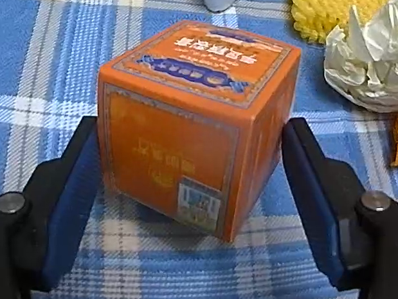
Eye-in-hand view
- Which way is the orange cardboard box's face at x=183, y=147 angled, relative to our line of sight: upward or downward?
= down
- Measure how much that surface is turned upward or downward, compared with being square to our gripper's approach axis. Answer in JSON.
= {"direction": "none", "degrees": 0}
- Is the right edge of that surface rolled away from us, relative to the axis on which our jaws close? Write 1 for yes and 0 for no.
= 0
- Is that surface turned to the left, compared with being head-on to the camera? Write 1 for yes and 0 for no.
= 1
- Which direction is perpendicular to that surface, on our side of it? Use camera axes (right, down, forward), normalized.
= (-0.40, 0.51, -0.77)
